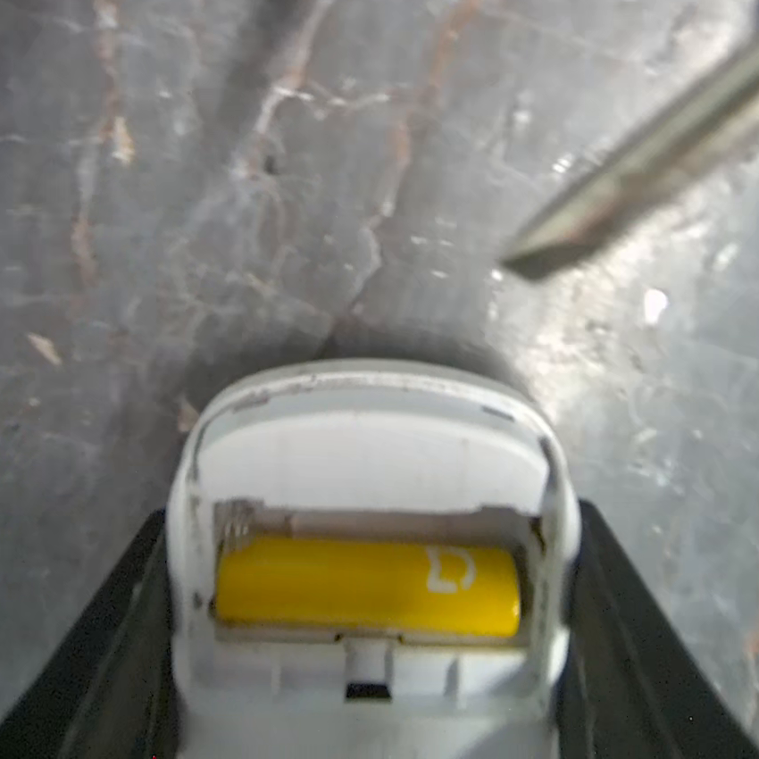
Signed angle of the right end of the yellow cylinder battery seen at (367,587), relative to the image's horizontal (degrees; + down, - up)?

4

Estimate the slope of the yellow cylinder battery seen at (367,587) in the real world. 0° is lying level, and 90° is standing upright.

1 degree

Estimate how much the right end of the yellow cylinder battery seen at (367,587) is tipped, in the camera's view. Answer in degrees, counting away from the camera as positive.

5

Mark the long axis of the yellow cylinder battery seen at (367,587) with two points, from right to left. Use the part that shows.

(520,598) and (216,576)

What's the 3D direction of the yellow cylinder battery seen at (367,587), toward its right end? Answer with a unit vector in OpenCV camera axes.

x=0.99, y=0.07, z=0.08

